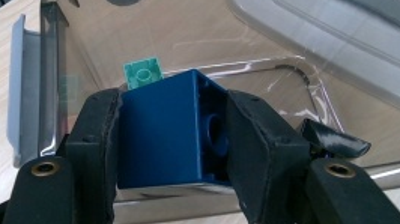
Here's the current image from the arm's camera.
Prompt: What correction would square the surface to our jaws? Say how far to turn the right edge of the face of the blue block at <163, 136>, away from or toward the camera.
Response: Turn it 34 degrees away from the camera

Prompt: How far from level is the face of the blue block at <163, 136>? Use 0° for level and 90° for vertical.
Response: 31 degrees

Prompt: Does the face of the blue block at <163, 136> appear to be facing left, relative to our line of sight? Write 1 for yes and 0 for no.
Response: 1

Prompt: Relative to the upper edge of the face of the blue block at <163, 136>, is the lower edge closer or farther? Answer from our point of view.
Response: Closer

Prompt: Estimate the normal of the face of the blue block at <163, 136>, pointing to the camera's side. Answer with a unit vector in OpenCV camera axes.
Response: [-0.42, -0.24, -0.88]

